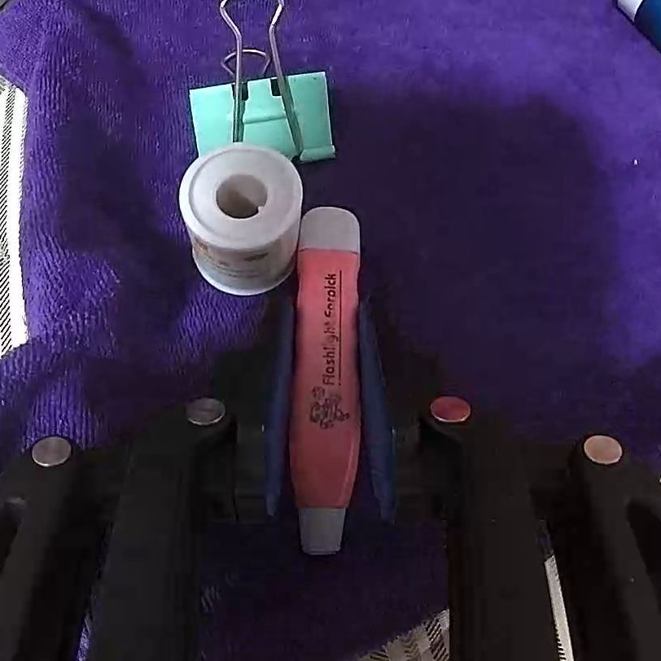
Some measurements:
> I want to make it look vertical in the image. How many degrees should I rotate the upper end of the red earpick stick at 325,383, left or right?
turn it 2° left
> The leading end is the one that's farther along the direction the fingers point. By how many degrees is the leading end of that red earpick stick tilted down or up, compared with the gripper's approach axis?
41° up
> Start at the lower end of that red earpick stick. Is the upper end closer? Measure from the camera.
no
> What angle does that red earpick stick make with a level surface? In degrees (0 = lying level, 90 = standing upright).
3°
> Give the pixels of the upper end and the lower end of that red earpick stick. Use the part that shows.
329,207 and 320,556
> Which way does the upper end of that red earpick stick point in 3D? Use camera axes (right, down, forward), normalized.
[0.02, -0.95, 0.30]
